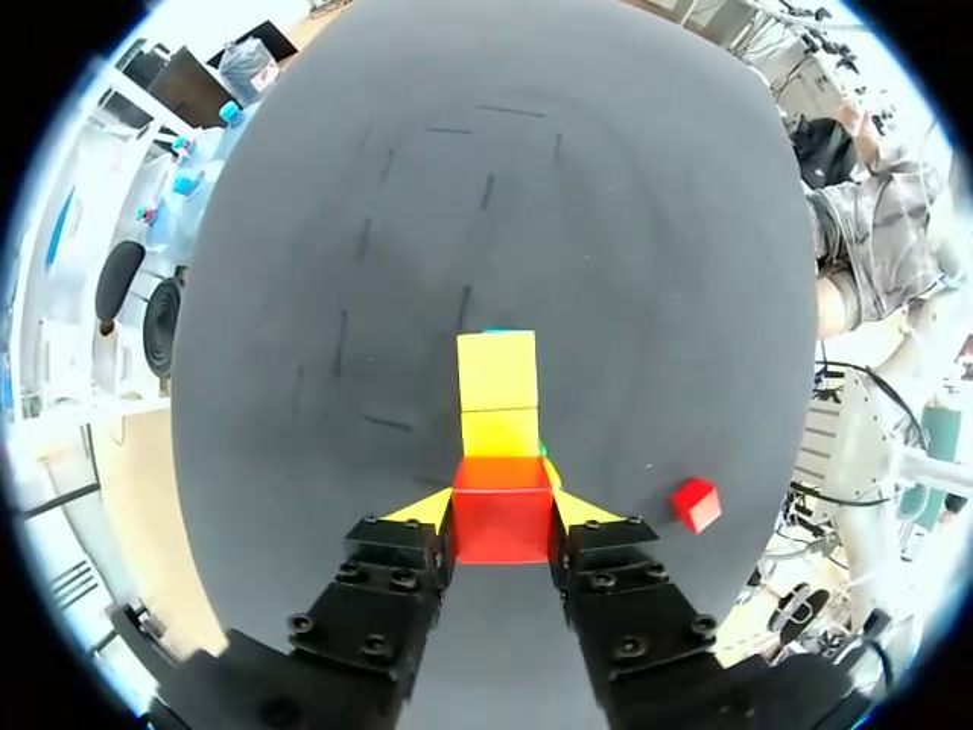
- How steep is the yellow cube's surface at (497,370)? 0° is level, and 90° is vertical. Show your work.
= Normal (right, down, forward): (-0.01, 0.02, -1.00)
Up: (0.00, 0.01, -1.00)
Result: 1 deg
